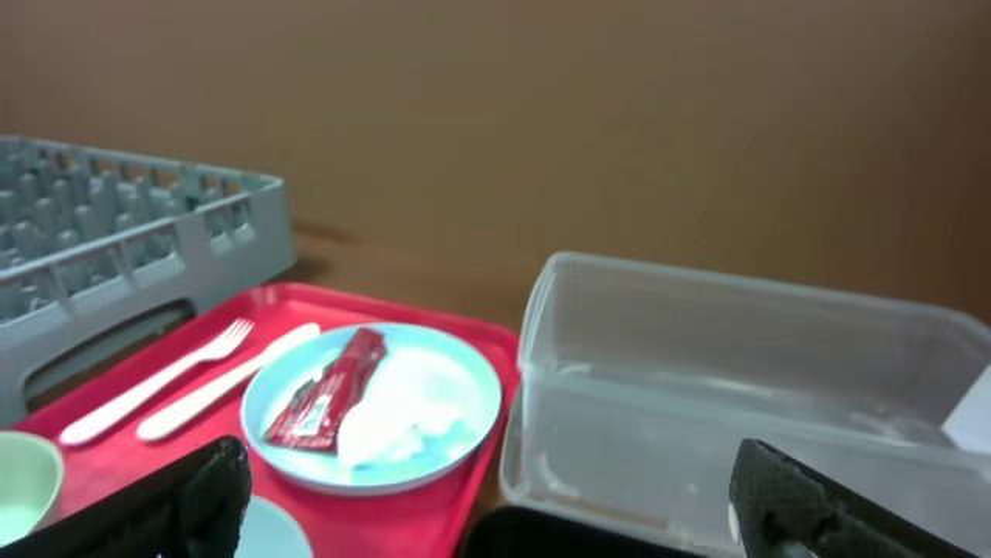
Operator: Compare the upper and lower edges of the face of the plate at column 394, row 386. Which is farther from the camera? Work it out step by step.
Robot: Normal (right, down, forward): [0.06, -0.91, -0.41]
Result: the upper edge
